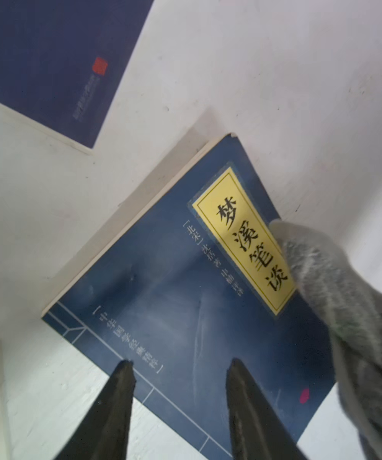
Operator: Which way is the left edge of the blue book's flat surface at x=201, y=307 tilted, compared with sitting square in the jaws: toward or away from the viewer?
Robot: Toward the viewer.
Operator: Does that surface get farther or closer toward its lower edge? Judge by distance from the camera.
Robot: Farther.
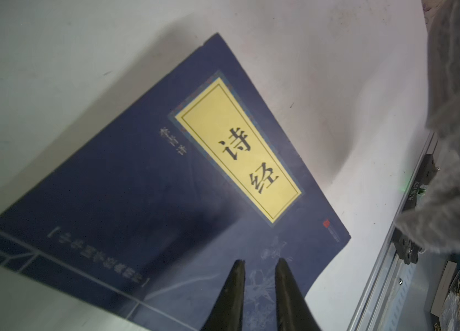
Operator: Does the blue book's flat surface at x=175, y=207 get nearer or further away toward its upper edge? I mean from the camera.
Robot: Nearer.
